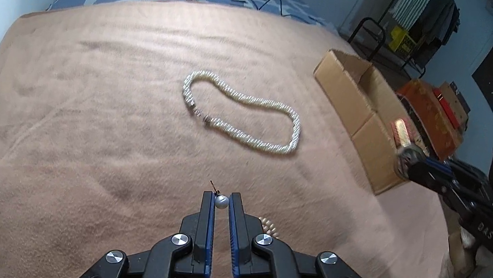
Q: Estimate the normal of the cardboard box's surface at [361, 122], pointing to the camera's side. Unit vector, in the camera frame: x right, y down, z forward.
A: (-0.93, 0.12, -0.34)
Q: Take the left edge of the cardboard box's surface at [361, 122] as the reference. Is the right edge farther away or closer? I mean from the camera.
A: closer
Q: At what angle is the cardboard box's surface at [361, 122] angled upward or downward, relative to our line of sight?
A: 5° downward
